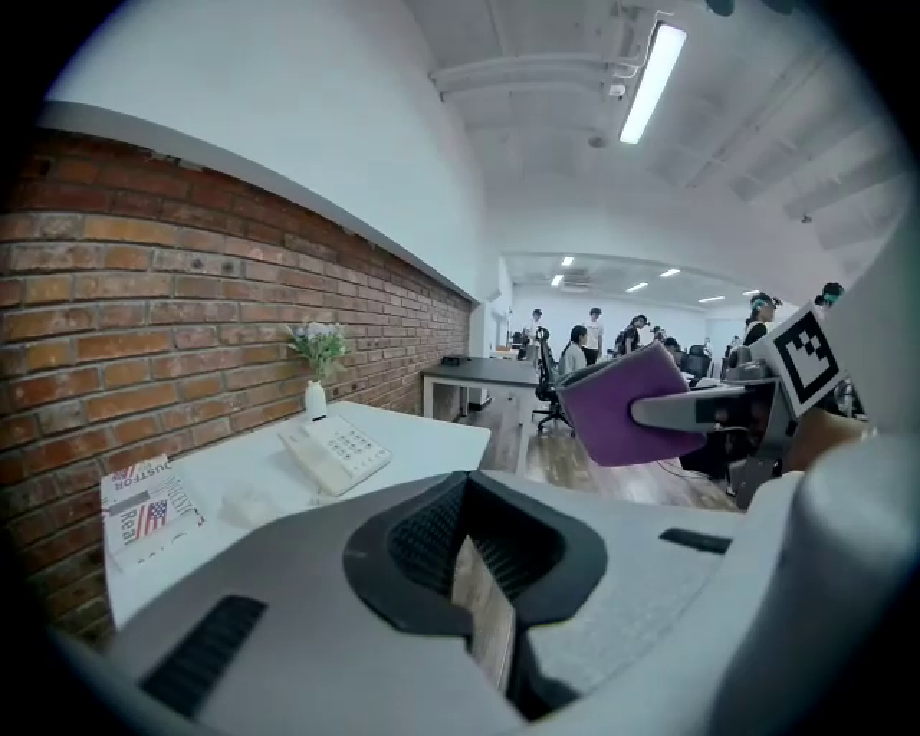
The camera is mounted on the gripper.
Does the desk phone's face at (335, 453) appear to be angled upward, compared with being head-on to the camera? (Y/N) Y
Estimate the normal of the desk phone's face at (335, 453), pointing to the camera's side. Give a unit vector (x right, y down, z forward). [0.26, -0.92, -0.28]
